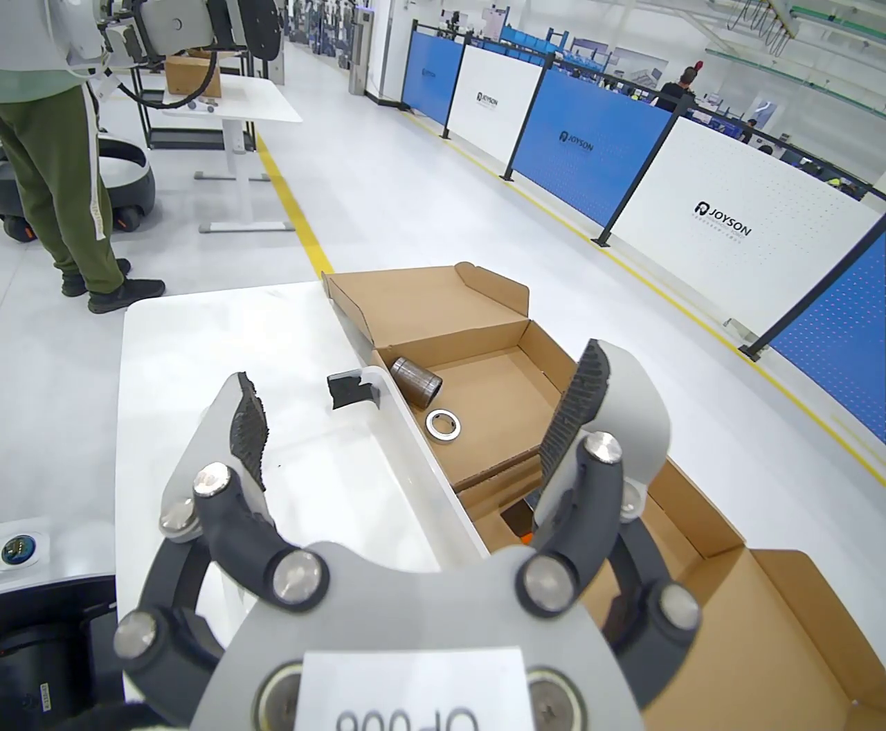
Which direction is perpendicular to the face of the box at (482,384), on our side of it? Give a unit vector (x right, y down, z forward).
x=0.26, y=-0.65, z=-0.71
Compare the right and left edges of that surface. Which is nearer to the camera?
left
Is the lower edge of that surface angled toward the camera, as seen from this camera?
yes
